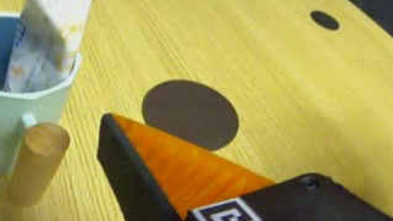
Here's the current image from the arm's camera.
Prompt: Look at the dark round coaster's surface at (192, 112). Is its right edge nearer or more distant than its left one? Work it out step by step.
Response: Normal (right, down, forward): (0.44, -0.58, -0.69)
Result: more distant

